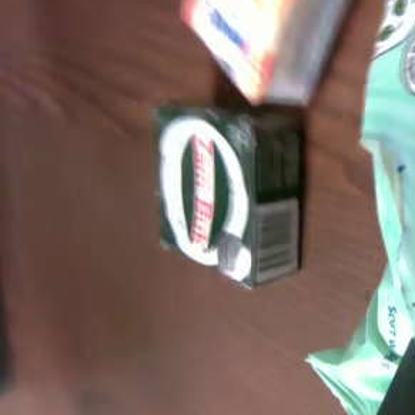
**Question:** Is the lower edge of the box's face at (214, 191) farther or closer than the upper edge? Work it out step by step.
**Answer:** Normal (right, down, forward): x=-0.85, y=0.12, z=-0.51
Result: farther

